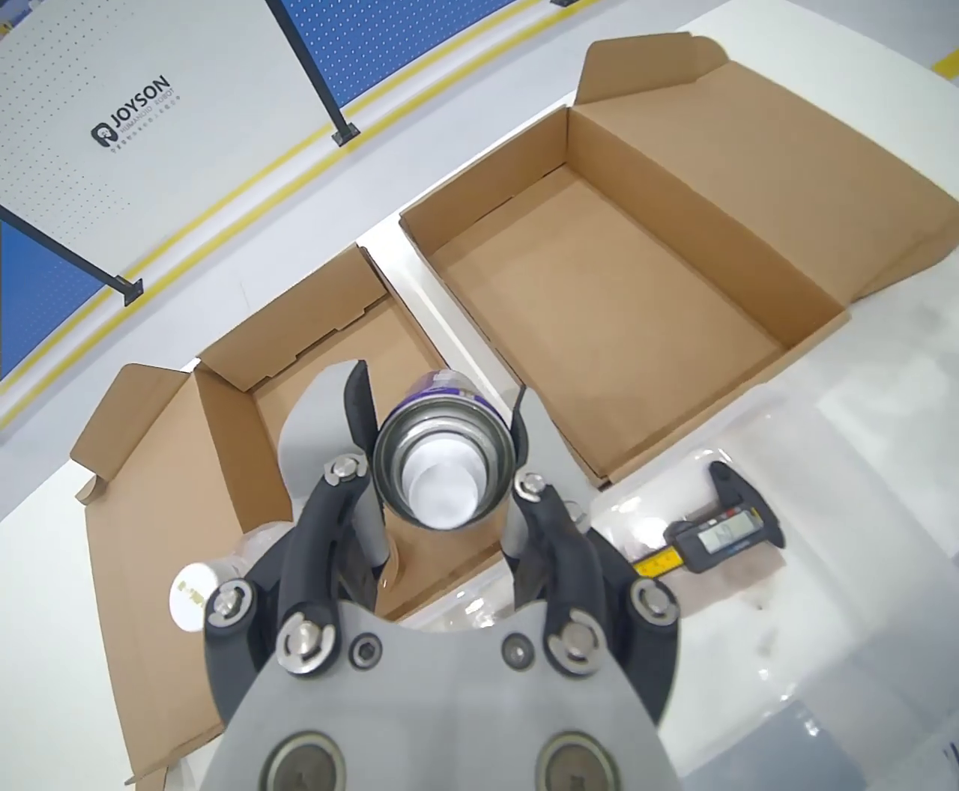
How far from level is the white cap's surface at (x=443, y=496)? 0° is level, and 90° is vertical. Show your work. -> Normal (right, down, forward): [-0.03, -0.15, -0.99]
Up: [-0.18, -0.33, -0.93]
Result: 14 degrees.
